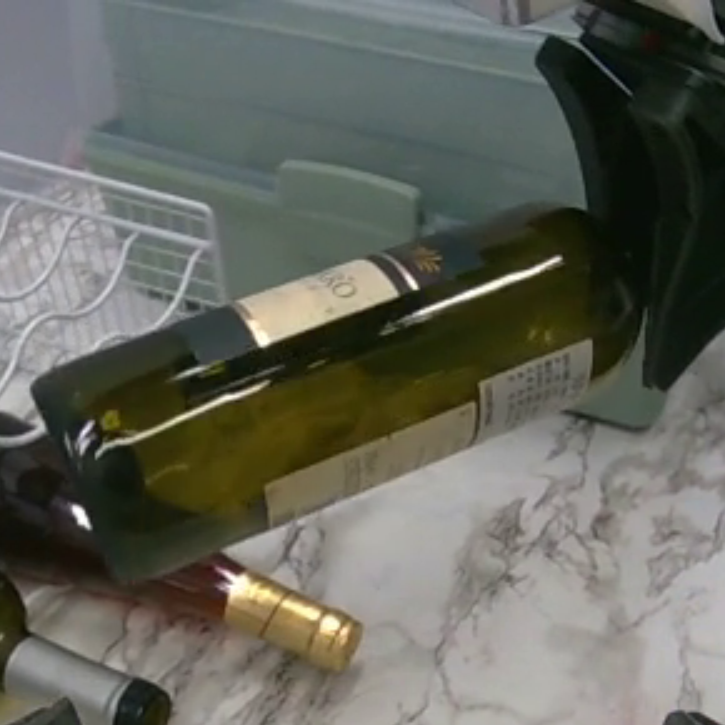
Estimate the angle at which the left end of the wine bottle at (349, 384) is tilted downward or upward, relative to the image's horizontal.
down by 22°

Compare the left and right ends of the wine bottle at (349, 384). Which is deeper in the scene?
right

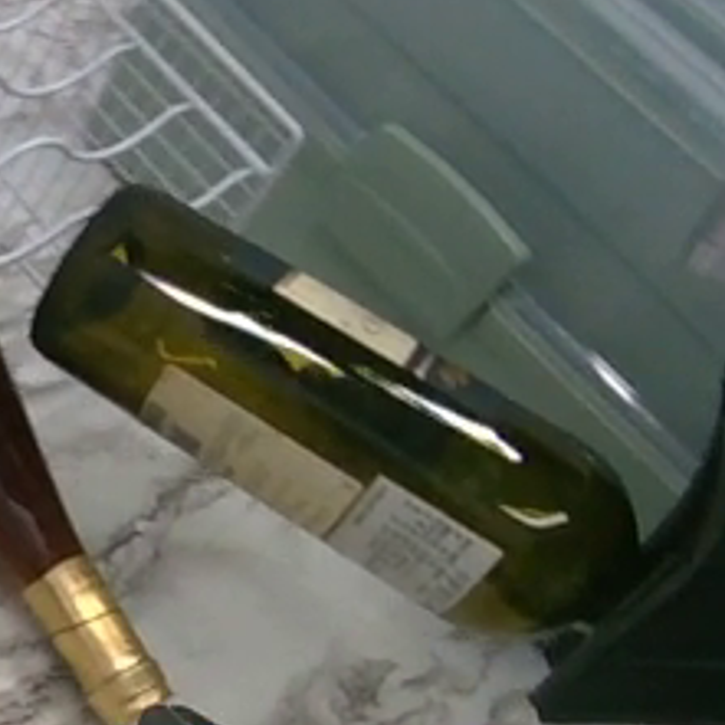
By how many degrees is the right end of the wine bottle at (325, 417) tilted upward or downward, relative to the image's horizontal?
down by 34°

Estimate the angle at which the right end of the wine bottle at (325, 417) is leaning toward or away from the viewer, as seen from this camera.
away by 3°

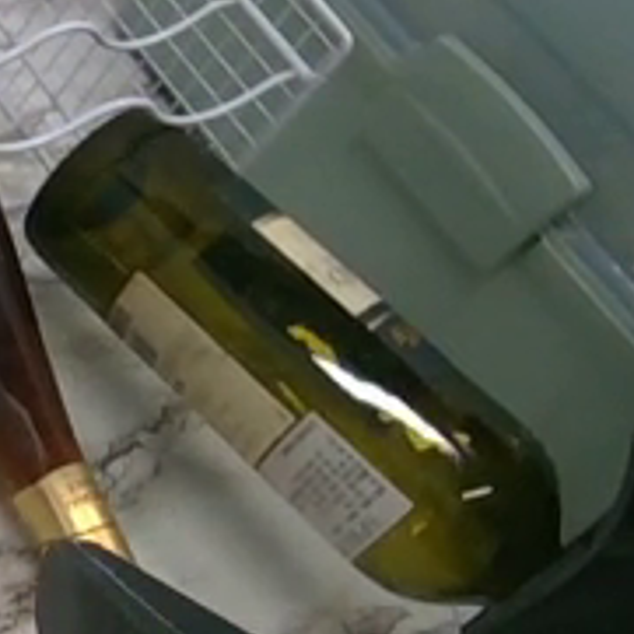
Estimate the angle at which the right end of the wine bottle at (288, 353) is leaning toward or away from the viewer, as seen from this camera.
toward by 7°

